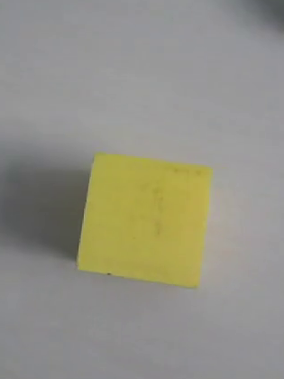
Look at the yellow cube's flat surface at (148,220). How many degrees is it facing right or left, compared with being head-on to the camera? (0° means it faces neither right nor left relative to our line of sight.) Left by 3°.
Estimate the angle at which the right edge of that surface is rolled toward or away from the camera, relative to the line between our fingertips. Toward the camera by 6°.
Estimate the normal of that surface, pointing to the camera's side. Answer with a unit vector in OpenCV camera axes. (-0.07, -0.20, -0.98)
